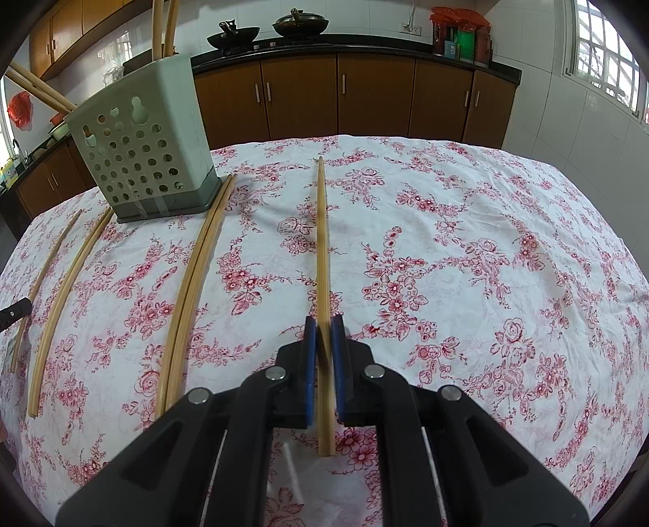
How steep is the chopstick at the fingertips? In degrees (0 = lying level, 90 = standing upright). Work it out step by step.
Ends: upper <320, 156>; lower <326, 456>
Axis, lower to upper (right, down, forward): (-0.02, -0.75, 0.66)
Up: (-0.02, -0.65, -0.76)
Result: 0 degrees.
